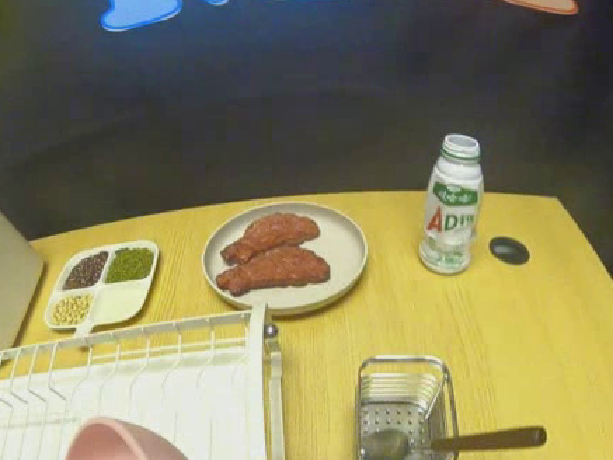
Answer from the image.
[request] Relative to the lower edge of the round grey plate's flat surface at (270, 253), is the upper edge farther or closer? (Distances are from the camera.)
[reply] Farther.
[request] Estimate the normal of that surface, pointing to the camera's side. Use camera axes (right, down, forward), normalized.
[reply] x=-0.07, y=-0.76, z=-0.65
